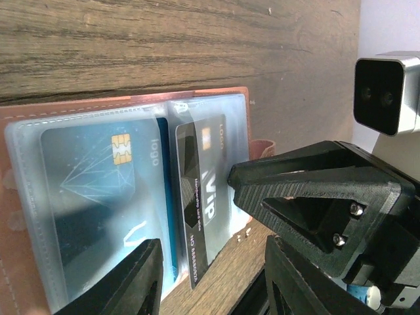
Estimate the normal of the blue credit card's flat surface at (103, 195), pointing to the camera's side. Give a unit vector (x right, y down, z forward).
[0.82, 0.11, -0.57]
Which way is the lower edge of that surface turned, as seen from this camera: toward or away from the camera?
away from the camera
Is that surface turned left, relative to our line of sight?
no
